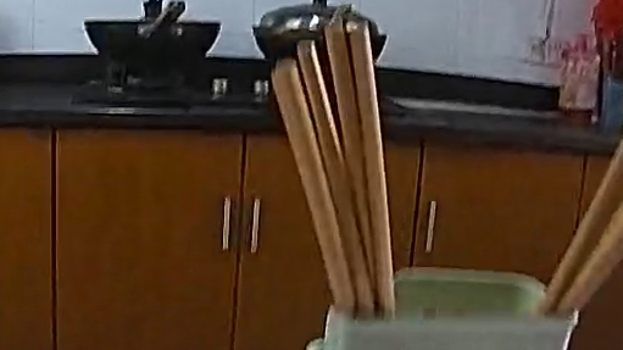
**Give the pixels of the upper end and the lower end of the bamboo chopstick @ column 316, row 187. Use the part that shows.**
column 280, row 60 and column 348, row 315

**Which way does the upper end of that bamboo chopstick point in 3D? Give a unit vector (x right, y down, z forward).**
(-0.23, -0.84, -0.50)

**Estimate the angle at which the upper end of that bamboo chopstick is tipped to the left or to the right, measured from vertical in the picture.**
left by 15°

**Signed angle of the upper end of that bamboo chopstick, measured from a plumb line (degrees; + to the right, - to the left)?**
-19

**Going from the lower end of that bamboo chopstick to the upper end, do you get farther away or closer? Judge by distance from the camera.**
closer

